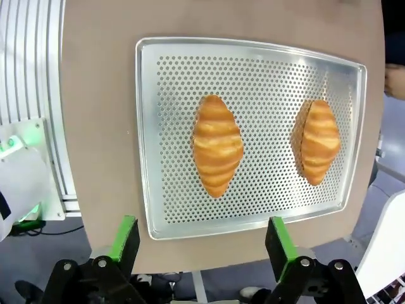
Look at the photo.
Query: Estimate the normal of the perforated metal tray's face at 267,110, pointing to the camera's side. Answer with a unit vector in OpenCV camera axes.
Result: (0.18, 0.29, -0.94)
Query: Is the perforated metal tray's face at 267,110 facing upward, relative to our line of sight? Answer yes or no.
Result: no
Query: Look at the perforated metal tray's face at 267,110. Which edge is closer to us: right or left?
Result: left
